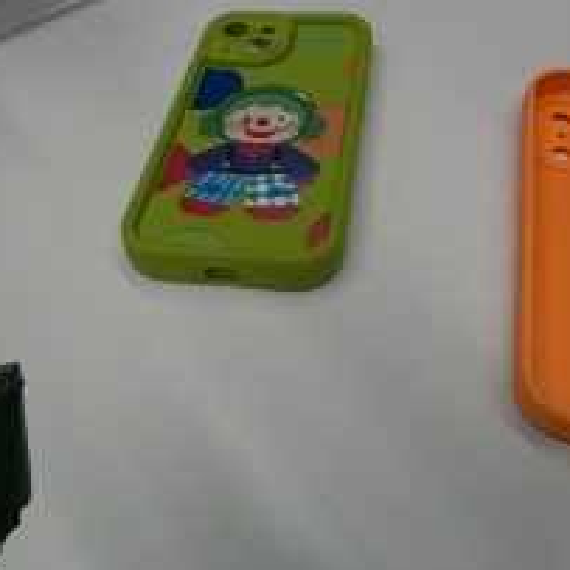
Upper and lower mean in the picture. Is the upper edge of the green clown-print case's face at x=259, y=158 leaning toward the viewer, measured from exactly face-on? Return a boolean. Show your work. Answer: Normal (right, down, forward): x=-0.06, y=-0.64, z=-0.77
Result: False
